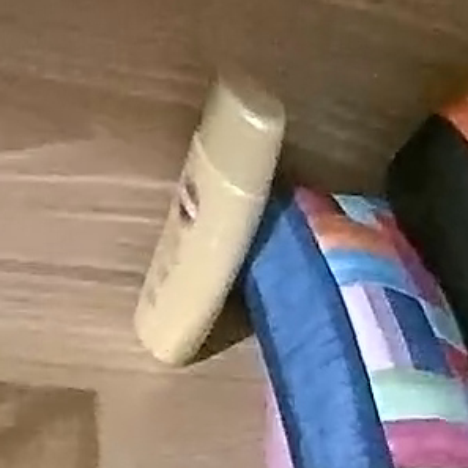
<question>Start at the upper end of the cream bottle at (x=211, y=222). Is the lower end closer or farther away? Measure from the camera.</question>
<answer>farther away</answer>
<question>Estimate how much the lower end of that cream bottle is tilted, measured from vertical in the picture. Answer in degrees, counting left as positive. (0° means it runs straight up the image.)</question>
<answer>19</answer>
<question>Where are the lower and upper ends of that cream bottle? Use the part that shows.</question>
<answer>(x=157, y=358) and (x=254, y=83)</answer>
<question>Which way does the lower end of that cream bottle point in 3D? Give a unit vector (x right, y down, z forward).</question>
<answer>[-0.33, 0.80, 0.49]</answer>
